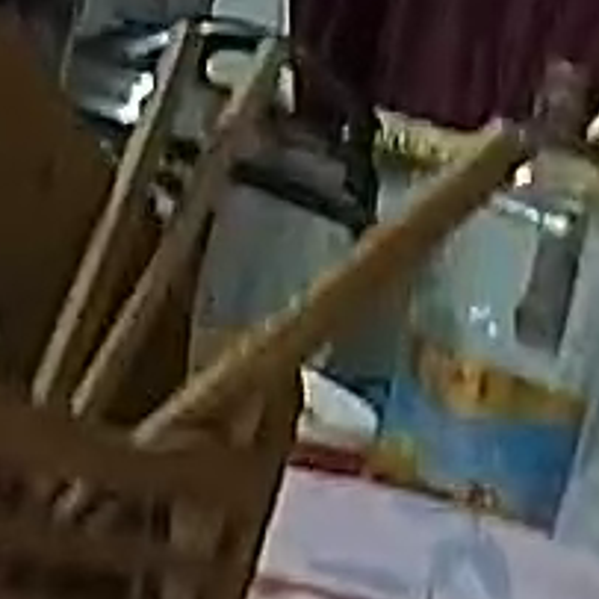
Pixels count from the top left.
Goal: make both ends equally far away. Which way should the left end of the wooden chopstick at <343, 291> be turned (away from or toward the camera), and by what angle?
turn it 3 degrees toward the camera
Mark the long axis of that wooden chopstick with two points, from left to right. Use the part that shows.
<152, 454> and <534, 133>
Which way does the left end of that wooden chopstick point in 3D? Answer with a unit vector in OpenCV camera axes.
[-0.75, 0.66, 0.07]
